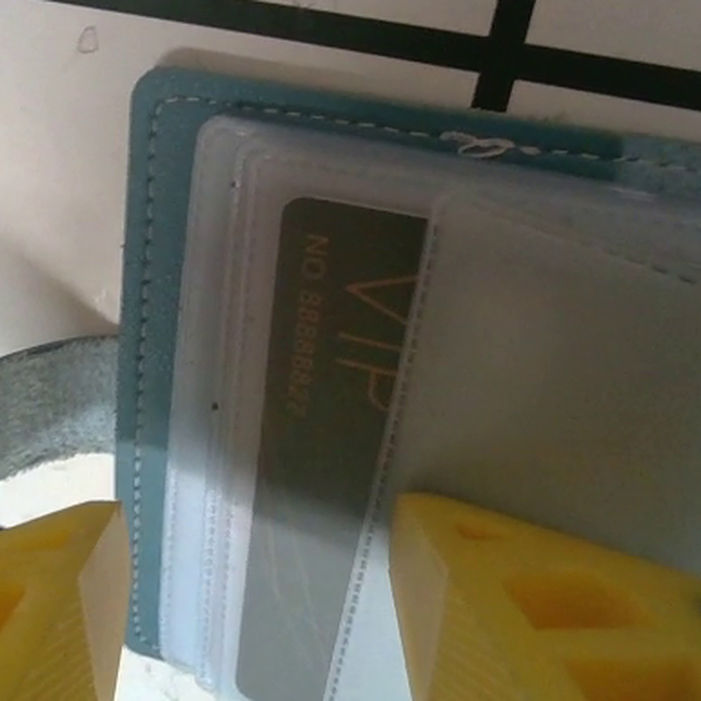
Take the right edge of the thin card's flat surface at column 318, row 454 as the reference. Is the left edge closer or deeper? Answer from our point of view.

Deeper.

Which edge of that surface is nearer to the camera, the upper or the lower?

The upper edge.

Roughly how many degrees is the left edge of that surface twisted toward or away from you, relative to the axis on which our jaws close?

Away from me by 22°.

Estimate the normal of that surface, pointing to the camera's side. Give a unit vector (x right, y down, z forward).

(-0.26, 0.46, -0.85)

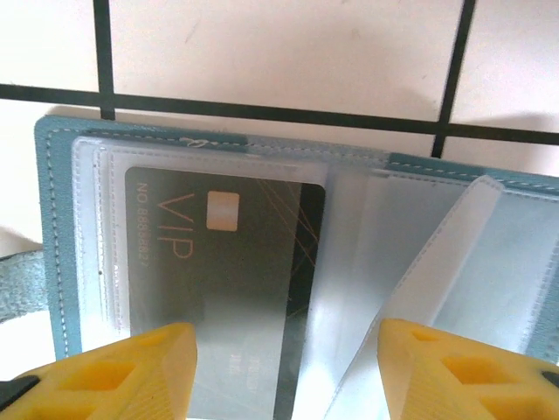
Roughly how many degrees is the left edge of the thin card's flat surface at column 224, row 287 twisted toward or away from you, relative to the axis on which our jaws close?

Toward me by 1°.

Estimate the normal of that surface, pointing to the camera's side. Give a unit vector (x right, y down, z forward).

(0.00, 0.29, -0.96)

